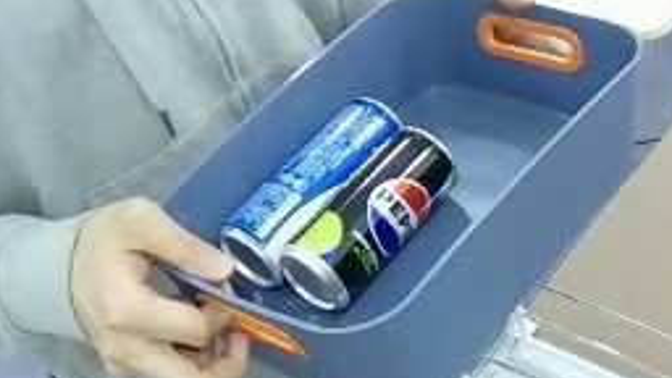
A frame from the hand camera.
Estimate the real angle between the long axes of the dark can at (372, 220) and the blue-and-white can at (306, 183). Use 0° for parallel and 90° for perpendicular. 2°
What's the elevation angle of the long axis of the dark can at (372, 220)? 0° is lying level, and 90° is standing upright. 3°
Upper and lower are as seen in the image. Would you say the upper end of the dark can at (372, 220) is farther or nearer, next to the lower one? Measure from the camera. farther
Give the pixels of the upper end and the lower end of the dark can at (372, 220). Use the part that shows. (444, 147) and (302, 296)
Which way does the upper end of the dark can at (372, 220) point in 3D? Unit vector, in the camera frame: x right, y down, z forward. (0.61, -0.62, 0.49)
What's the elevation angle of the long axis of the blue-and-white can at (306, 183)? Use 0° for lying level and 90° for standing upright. 1°
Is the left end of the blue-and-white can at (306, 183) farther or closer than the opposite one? closer
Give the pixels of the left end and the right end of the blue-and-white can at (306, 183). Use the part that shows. (229, 263) and (386, 106)
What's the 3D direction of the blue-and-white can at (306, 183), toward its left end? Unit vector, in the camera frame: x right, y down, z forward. (-0.62, 0.64, -0.45)
